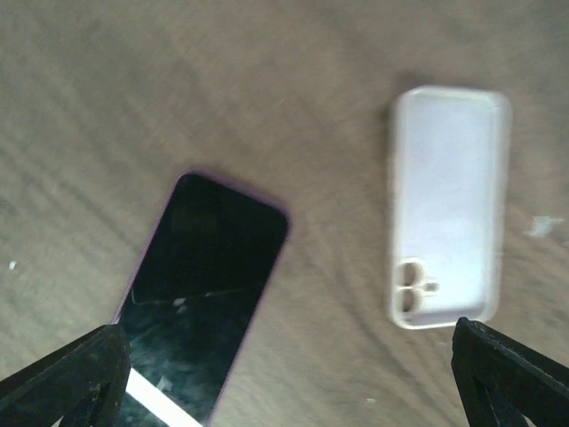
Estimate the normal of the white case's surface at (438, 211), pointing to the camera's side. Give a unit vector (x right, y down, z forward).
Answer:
x=0.20, y=0.07, z=-0.98
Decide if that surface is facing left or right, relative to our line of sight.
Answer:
Right
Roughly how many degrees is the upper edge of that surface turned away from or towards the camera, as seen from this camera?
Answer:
Towards by 4 deg
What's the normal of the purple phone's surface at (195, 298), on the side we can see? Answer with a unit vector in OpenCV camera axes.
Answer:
x=0.22, y=0.05, z=-0.97
